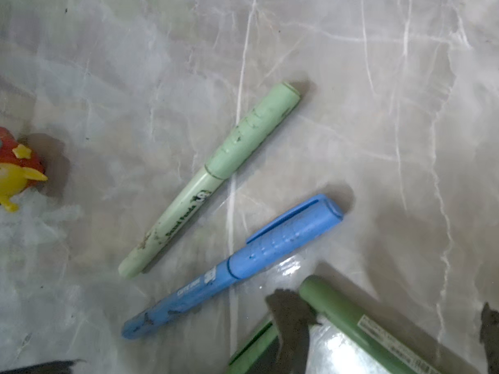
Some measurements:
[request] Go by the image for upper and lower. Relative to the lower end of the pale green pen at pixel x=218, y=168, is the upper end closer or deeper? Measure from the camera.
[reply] Closer.
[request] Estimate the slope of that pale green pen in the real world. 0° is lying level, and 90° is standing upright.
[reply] 1 degree.
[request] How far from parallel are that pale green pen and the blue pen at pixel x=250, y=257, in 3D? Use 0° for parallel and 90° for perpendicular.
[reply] 12 degrees.
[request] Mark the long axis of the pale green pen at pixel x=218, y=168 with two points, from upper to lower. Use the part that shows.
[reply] x=292, y=86 and x=122, y=275
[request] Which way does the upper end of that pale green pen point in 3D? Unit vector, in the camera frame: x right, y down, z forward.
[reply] [0.58, -0.65, -0.49]
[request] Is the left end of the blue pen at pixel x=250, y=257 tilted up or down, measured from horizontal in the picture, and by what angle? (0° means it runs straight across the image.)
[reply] Down by 33 degrees.
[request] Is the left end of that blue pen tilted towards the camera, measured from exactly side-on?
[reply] No.
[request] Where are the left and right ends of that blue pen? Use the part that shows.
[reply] x=124, y=339 and x=337, y=202
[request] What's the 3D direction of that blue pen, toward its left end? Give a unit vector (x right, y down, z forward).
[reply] [-0.67, 0.49, 0.56]
